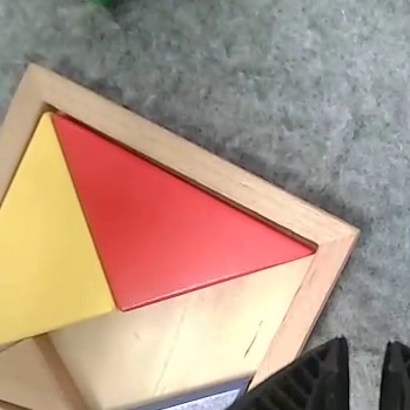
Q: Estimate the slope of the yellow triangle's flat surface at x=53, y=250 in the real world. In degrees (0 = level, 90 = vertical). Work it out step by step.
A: Normal (right, down, forward): x=-0.31, y=-0.04, z=-0.95
Up: x=-0.35, y=-0.04, z=-0.93
Result: 2 deg
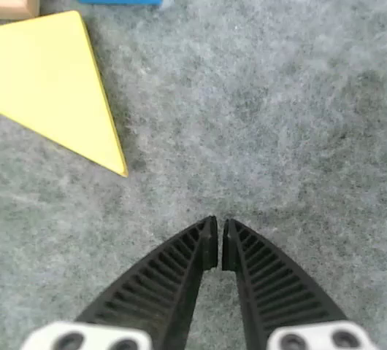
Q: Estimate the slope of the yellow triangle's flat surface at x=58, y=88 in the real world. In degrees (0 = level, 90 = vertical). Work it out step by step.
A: Normal (right, down, forward): x=-0.03, y=-0.08, z=-1.00
Up: x=-0.01, y=-0.07, z=-1.00
Result: 2 deg
